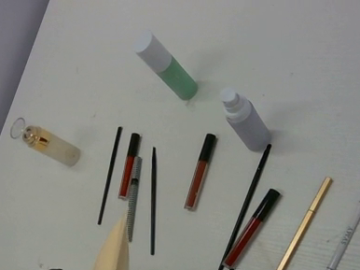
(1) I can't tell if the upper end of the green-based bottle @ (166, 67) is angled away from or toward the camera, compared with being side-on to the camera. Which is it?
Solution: toward the camera
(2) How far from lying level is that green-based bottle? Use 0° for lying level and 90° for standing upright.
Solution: 90 degrees
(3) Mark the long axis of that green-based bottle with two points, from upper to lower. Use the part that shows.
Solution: (138, 37) and (192, 96)
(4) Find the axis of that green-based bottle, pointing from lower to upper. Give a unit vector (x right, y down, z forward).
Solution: x=-0.50, y=-0.43, z=-0.75
